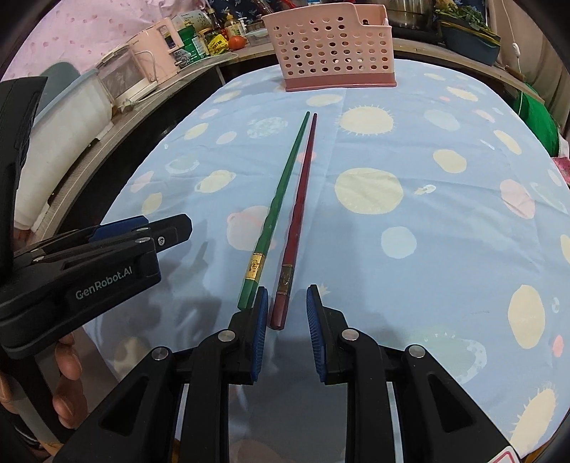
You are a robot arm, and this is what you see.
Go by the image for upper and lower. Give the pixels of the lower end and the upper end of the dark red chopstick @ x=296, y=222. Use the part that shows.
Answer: x=275, y=330 and x=315, y=114
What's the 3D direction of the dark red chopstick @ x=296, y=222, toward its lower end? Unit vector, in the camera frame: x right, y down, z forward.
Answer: (-0.17, 0.83, -0.53)
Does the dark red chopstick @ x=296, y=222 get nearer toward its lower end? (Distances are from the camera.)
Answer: yes
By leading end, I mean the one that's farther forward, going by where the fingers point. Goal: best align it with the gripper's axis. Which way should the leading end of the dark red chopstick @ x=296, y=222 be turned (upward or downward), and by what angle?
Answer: turn it downward by 44°
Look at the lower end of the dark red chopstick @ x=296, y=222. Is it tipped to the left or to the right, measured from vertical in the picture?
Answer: to the left
